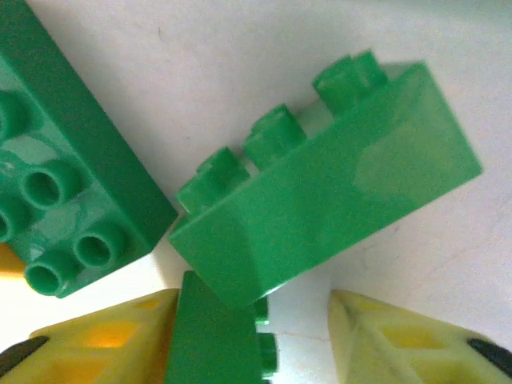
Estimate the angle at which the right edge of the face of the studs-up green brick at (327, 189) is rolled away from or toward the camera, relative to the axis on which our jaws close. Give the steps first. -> Normal (right, down, forward): (-0.08, 0.36, -0.93)
Line between the fingertips: (1.00, 0.01, 0.00)
Result: 4 deg toward
